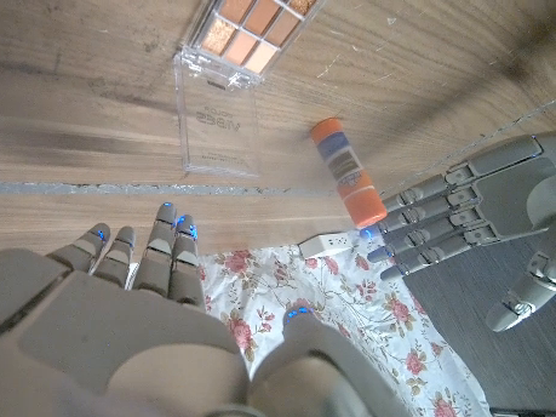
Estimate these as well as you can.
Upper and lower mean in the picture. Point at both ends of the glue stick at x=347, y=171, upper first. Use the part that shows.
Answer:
x=321, y=121 and x=374, y=223
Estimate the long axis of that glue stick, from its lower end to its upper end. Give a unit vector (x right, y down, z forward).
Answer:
[-0.37, -0.89, 0.27]
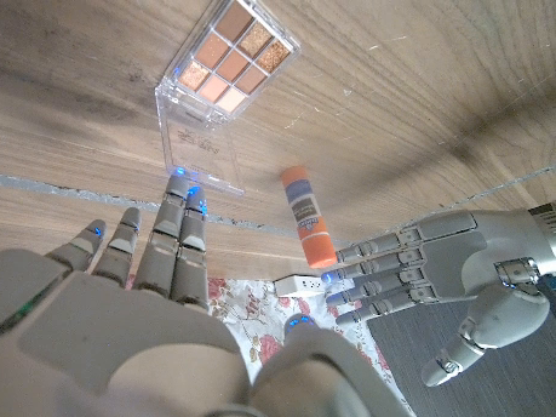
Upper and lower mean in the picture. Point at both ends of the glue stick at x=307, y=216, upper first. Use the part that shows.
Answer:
x=291, y=167 and x=324, y=267
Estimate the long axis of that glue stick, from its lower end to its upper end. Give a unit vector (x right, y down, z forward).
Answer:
[-0.26, -0.89, 0.38]
